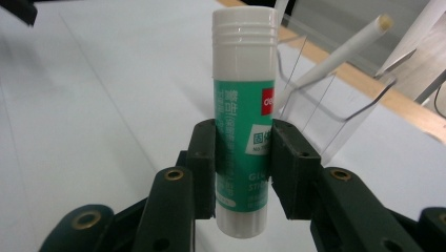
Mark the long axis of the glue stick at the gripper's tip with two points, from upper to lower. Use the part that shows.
(244, 7) and (241, 238)
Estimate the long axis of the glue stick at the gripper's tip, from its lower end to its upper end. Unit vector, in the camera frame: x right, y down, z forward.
(-0.01, -0.97, -0.25)
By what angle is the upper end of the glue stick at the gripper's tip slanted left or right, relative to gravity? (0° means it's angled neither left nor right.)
17° left.
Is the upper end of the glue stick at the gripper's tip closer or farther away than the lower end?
Closer.
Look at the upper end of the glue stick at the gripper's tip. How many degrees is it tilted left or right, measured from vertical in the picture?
1° right.
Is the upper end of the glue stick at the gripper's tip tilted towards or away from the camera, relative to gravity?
Away from the camera.
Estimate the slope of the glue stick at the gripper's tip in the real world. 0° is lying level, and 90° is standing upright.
56°.
